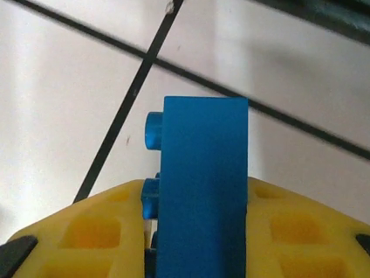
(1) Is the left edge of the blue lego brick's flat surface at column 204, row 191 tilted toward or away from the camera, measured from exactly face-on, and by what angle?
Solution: 4 deg toward
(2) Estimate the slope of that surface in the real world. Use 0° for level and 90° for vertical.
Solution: 6 deg
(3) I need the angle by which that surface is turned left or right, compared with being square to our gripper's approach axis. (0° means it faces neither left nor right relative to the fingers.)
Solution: 2 deg right
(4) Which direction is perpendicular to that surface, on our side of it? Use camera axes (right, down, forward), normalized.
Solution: x=0.01, y=-0.05, z=-1.00
